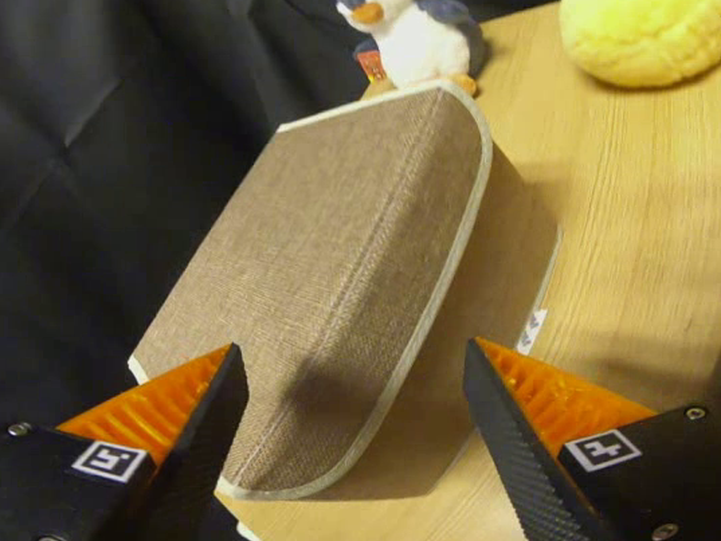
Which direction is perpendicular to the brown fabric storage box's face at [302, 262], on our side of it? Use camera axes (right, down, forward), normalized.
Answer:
(-0.64, -0.41, -0.65)
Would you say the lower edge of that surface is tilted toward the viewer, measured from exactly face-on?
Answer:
Yes.
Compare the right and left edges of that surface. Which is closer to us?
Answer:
The right edge.
